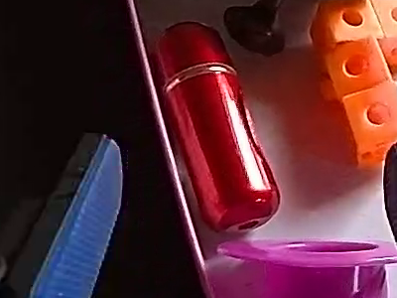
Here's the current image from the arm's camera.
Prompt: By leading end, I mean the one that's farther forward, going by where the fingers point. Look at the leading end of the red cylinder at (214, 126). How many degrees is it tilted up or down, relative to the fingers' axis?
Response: up by 38 degrees

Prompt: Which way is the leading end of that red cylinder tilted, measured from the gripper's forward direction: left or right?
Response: left

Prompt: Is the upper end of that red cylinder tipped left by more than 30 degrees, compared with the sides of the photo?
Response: no

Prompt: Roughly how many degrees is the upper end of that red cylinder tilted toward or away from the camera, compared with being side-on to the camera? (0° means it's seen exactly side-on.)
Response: away by 24 degrees

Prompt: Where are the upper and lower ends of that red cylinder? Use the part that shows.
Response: (183, 21) and (247, 229)

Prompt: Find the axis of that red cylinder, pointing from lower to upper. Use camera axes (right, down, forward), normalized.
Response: (-0.25, -0.89, 0.37)

